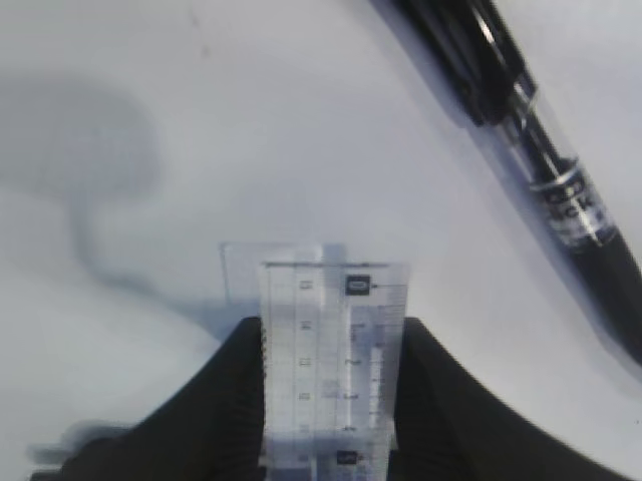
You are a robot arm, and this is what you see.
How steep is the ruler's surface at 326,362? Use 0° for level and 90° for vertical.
1 degree
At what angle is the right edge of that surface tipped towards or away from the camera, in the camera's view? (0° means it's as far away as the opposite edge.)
away by 2 degrees
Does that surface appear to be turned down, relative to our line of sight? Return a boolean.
true
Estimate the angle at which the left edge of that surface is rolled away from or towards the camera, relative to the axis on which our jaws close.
towards by 2 degrees
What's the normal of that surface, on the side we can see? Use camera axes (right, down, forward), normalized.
x=0.03, y=0.34, z=-0.94
